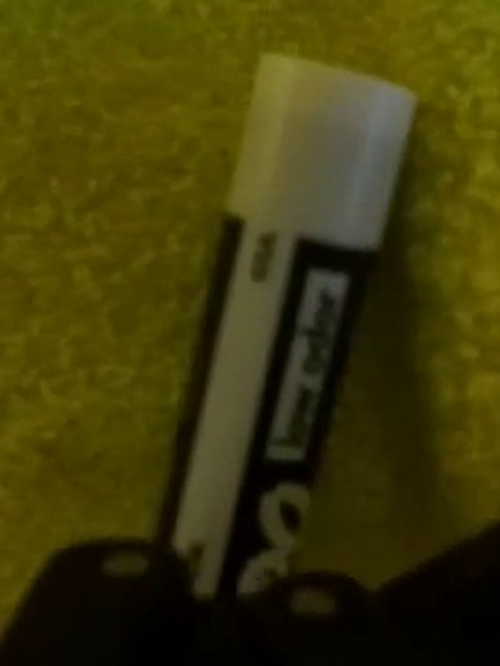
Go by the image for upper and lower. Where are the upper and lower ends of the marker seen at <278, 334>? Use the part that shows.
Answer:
<340, 70> and <215, 599>
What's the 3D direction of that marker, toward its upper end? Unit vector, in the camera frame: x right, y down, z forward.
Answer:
[0.23, -0.97, -0.12]
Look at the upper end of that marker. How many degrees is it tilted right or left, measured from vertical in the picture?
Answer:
13° right
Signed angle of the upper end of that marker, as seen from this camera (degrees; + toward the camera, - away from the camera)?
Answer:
7
